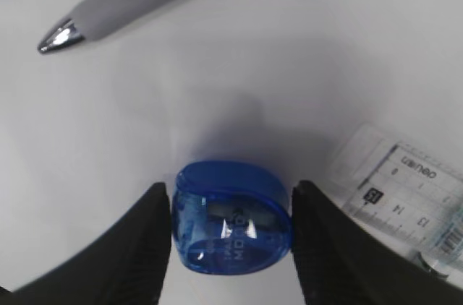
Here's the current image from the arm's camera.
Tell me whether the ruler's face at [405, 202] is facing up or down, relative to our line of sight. Down
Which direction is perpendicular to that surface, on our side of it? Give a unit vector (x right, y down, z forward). (-0.03, 0.48, -0.88)
